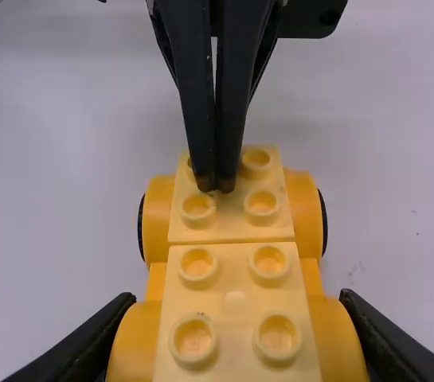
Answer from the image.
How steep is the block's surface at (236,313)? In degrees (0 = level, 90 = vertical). 1°
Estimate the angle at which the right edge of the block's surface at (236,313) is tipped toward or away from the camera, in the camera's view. Toward the camera by 1°
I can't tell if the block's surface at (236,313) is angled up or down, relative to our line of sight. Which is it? Up
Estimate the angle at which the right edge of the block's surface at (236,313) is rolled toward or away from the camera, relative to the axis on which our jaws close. 0°
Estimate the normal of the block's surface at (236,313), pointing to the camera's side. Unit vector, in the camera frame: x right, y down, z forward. (-0.06, -0.69, -0.72)
